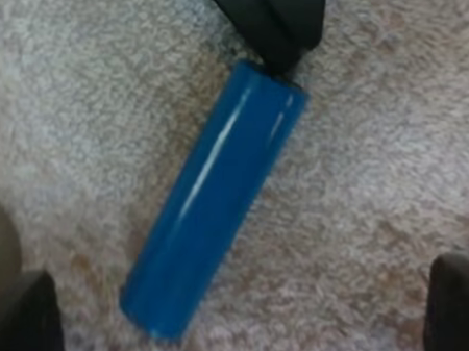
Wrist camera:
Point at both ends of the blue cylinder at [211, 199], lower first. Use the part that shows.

[144, 332] and [273, 73]

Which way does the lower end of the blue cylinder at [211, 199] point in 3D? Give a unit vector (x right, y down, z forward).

(-0.44, 0.86, 0.25)

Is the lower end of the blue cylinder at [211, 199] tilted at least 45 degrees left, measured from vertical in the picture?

Nope.

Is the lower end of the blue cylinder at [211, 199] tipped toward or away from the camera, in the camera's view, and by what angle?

18 degrees away.

